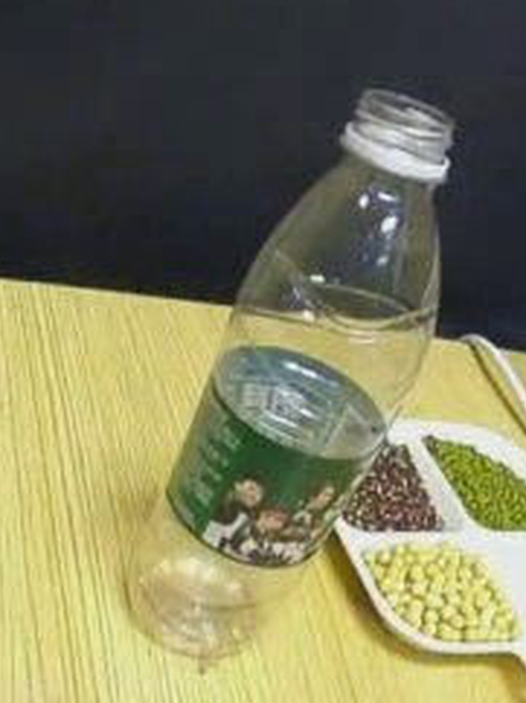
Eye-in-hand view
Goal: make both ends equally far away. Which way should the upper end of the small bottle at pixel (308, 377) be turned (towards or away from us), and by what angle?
turn it away from us by 24°
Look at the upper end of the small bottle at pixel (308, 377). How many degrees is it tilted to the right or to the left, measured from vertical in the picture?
right by 24°
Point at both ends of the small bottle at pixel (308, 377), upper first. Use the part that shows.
(411, 98) and (163, 644)
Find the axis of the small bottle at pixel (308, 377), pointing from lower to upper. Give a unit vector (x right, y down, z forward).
[0.35, -0.87, -0.35]
